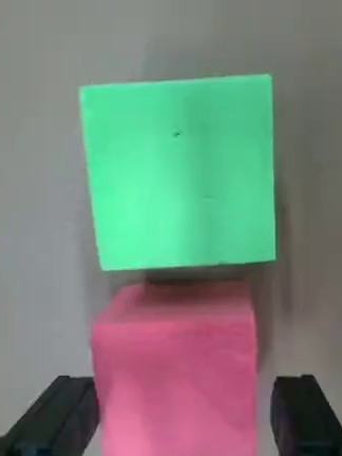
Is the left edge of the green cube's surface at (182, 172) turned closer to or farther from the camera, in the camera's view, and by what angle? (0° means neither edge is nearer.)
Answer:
farther from the camera by 5°
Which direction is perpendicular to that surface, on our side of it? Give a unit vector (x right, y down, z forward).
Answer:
x=-0.11, y=0.10, z=-0.99
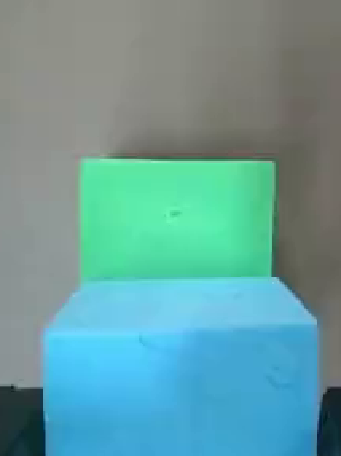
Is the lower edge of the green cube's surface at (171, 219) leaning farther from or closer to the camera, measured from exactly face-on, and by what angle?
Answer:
farther from the camera by 3°
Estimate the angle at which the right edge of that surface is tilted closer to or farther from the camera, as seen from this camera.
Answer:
closer to the camera by 4°
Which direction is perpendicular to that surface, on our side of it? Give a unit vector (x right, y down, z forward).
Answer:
x=-0.08, y=0.07, z=-0.99
